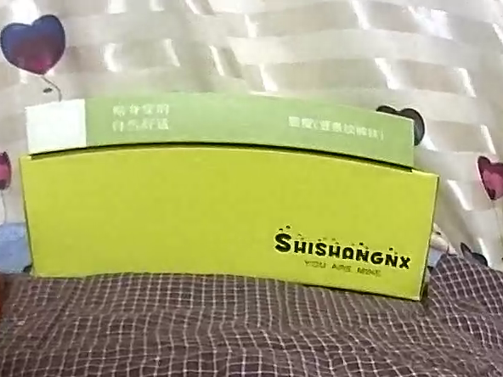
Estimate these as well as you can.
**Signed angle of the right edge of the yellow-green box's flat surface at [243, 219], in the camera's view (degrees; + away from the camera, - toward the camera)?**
3

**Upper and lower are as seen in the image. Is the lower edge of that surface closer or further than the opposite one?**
further

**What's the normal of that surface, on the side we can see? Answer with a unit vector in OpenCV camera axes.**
x=0.07, y=0.16, z=-0.99

